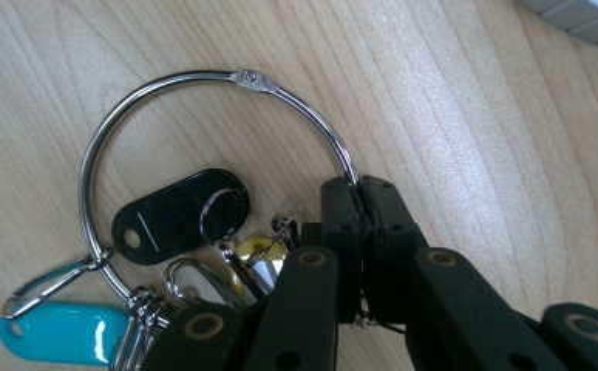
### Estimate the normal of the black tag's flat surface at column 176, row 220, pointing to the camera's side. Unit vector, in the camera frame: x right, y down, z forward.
(-0.14, 0.08, -0.99)

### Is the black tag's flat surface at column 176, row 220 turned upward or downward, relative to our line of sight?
Down.

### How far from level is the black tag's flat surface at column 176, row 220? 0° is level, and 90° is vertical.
6°.

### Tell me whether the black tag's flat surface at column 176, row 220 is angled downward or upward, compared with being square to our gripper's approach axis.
Up.

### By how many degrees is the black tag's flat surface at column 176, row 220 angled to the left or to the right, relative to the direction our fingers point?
4° left.

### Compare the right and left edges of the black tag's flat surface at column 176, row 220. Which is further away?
Left.

